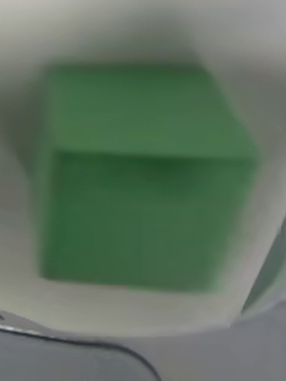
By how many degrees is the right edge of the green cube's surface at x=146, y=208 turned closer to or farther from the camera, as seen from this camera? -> farther by 14 degrees
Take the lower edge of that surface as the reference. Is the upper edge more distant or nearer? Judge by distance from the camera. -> nearer
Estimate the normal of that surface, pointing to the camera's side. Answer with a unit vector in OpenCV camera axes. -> [0.20, 0.57, -0.79]
